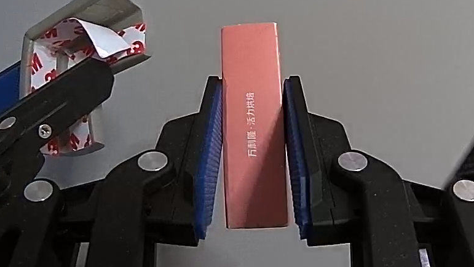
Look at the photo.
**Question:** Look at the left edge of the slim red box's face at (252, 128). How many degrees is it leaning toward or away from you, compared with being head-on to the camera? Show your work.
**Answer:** Normal (right, down, forward): [-0.10, -0.11, -0.99]
Result: 4° away from me

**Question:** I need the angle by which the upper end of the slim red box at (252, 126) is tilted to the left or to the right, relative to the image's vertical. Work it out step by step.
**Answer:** Ends: upper (247, 24); lower (258, 228)
Result: 3° to the left

